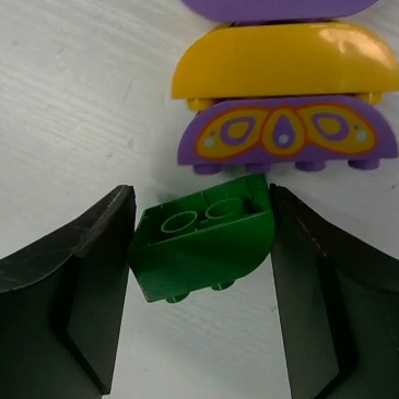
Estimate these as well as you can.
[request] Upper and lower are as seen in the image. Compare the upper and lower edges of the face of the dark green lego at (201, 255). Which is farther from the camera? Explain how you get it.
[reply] Normal (right, down, forward): (0.03, 0.45, -0.89)
Result: The lower edge.
